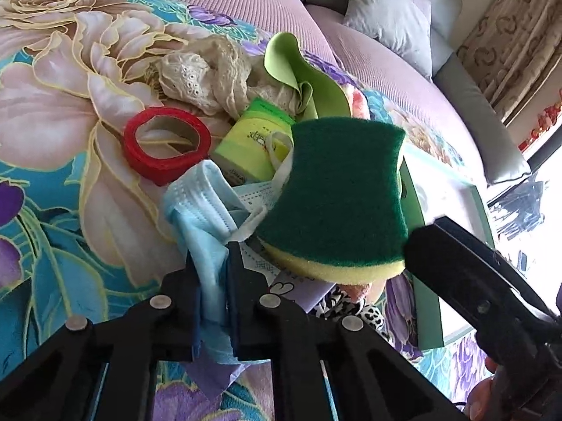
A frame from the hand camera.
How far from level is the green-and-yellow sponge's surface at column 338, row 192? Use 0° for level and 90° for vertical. 41°
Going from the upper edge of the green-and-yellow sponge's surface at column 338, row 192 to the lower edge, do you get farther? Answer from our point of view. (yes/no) No
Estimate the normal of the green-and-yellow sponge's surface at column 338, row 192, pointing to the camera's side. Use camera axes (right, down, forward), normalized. [-0.11, -0.59, -0.80]
